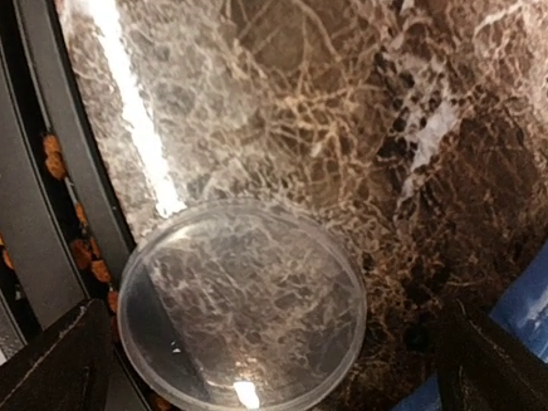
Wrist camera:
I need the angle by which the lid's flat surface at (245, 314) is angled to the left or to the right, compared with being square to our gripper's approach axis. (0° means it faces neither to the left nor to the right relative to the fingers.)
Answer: To the right by 2 deg.
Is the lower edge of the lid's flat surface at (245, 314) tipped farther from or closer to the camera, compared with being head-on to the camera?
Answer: Farther from the camera.
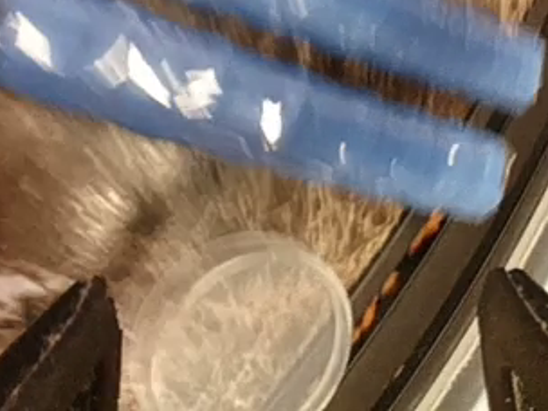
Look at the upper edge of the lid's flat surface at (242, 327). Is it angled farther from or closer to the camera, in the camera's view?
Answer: Closer to the camera.
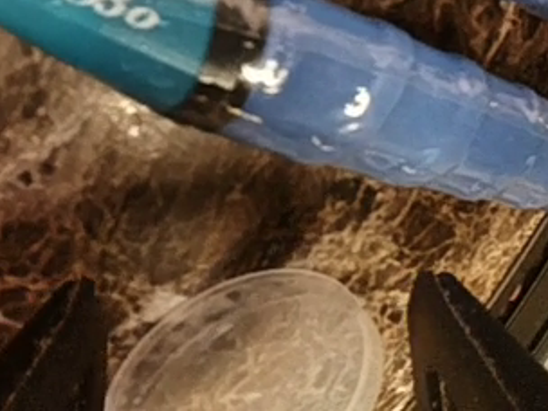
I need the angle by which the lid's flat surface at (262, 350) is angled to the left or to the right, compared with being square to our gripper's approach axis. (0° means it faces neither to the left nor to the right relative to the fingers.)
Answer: To the right by 32 deg.
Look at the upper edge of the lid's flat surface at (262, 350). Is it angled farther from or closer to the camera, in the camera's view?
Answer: Closer to the camera.
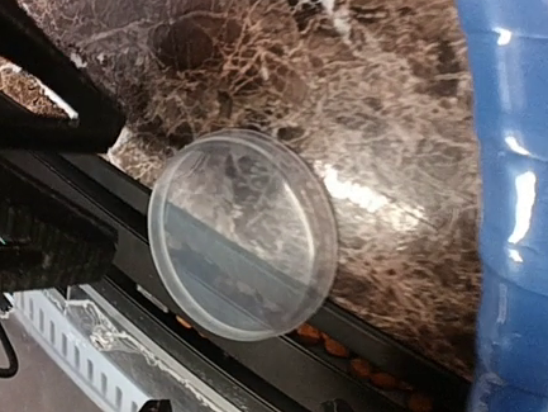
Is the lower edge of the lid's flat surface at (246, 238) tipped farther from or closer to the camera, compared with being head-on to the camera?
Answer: Farther from the camera.
